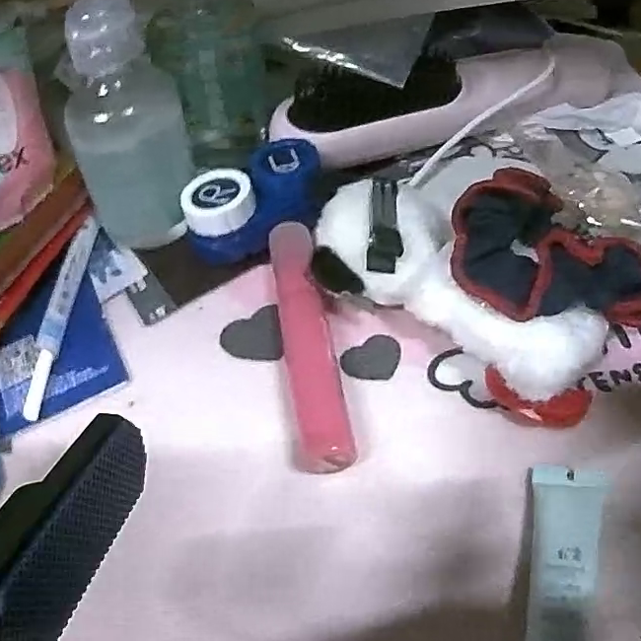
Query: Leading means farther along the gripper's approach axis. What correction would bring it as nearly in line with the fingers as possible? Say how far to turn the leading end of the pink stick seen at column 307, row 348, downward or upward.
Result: turn it downward by 31 deg
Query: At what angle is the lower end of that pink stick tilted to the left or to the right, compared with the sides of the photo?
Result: to the right by 10 deg
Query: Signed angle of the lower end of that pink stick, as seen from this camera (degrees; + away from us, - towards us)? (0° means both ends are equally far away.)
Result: -37
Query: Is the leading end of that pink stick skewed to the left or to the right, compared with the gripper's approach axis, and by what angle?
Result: to the left by 15 deg
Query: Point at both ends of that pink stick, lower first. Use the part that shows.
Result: column 331, row 472 and column 285, row 222
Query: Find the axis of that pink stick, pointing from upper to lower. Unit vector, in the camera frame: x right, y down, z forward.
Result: [0.16, 0.78, -0.61]
